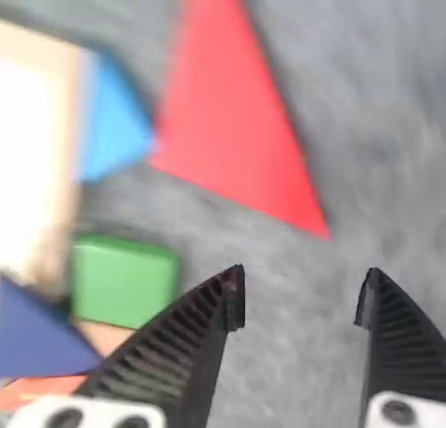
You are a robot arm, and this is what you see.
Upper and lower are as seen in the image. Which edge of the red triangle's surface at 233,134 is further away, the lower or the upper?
the lower edge
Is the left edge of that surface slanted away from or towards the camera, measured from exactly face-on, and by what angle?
3 degrees away from the camera
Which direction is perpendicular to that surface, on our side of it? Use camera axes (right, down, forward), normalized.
(-0.08, 0.33, -0.94)
